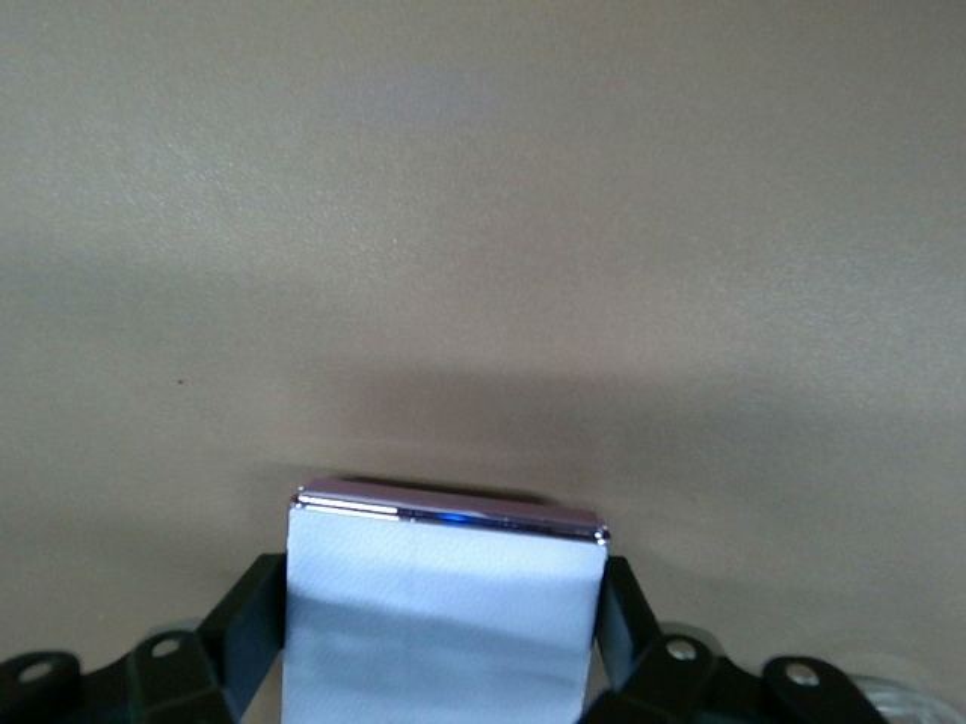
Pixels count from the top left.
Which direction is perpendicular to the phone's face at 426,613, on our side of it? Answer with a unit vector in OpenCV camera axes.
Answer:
(-0.03, 0.11, -0.99)
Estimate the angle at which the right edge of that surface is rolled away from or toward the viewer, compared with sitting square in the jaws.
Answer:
2 deg toward
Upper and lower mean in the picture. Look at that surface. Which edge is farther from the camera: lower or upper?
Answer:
Lower
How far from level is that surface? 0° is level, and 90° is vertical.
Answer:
3 deg
